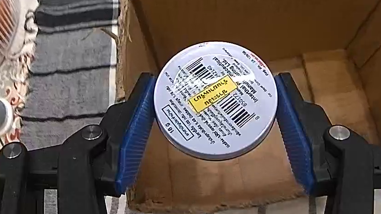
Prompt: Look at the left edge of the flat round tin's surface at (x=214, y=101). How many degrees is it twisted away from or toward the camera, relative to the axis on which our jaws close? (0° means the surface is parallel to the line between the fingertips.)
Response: 2 degrees away from the camera.

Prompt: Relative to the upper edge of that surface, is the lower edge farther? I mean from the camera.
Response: No.

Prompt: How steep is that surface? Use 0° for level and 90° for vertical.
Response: 1 degree.

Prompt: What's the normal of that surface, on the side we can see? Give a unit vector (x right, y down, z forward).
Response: [-0.09, -0.30, -0.95]

